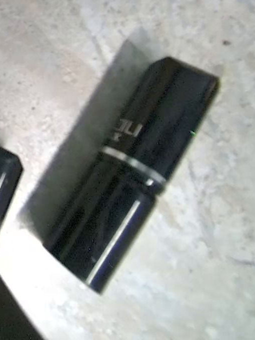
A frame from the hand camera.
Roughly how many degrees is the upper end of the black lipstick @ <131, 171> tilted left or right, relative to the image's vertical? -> 29 degrees right.
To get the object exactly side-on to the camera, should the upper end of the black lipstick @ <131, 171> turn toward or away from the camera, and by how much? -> Turn it 6 degrees toward the camera.
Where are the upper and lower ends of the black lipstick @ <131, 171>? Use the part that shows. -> <191, 65> and <73, 273>
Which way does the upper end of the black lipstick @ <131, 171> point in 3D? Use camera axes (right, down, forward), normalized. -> x=0.49, y=-0.86, z=0.10
